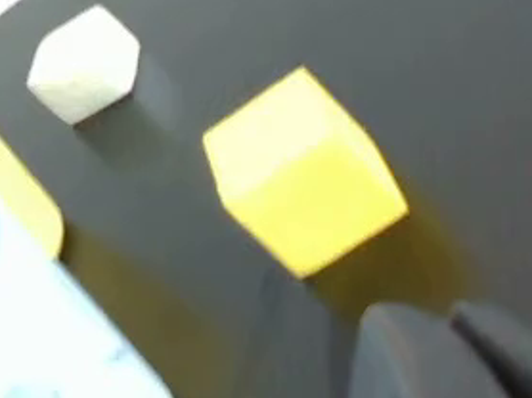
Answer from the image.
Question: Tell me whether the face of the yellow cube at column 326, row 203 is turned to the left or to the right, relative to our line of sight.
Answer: right

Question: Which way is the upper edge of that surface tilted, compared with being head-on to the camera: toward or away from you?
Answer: toward

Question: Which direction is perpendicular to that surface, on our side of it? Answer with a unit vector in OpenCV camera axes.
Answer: (0.22, 0.57, -0.79)

